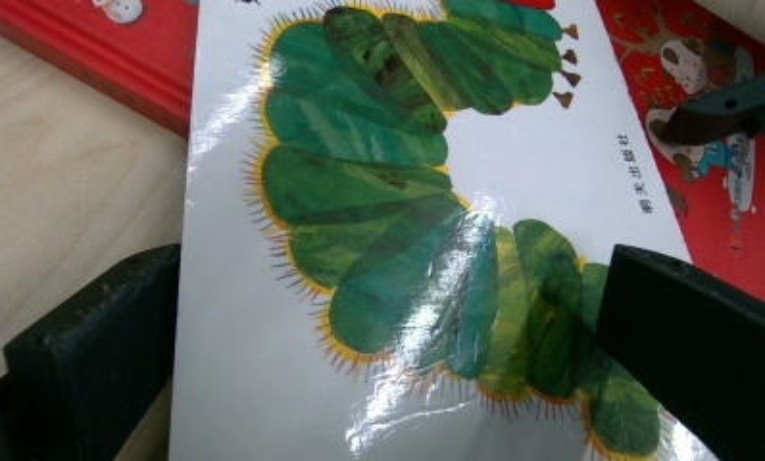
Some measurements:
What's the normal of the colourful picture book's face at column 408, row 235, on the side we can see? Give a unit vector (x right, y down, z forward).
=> (0.29, -0.35, -0.89)
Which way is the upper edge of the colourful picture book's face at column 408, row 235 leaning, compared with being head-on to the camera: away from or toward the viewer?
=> Away.
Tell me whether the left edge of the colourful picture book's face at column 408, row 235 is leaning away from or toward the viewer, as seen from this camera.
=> Toward.
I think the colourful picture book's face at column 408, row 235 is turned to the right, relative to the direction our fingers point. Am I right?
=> Yes.
